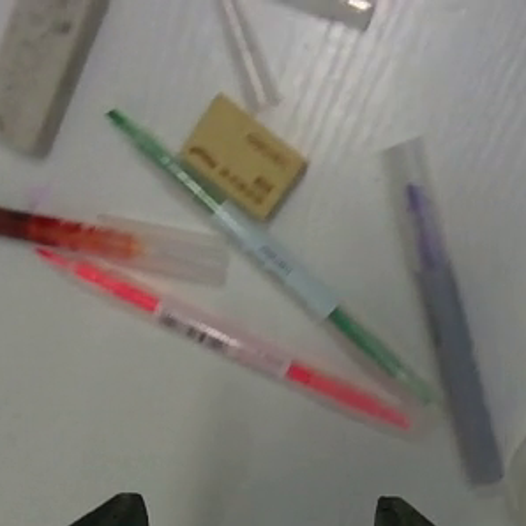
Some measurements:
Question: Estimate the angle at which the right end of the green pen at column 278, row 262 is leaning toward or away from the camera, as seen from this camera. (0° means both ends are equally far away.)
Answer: 0 degrees

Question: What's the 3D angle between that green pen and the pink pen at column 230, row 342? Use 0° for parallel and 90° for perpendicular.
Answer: 16 degrees

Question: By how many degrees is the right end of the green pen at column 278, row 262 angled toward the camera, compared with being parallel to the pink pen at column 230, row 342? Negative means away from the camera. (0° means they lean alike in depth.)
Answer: -3

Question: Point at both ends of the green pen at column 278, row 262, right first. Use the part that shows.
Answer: column 431, row 401 and column 110, row 111

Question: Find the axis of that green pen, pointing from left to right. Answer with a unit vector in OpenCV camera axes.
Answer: [0.75, 0.66, -0.02]

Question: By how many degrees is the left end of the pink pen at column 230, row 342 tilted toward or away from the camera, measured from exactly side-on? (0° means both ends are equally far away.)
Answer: 4 degrees away

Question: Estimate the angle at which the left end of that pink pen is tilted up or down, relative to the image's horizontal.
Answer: 25 degrees up

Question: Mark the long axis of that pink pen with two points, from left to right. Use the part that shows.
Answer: column 37, row 250 and column 410, row 428

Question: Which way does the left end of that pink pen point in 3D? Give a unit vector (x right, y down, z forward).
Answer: [-0.90, -0.42, 0.07]

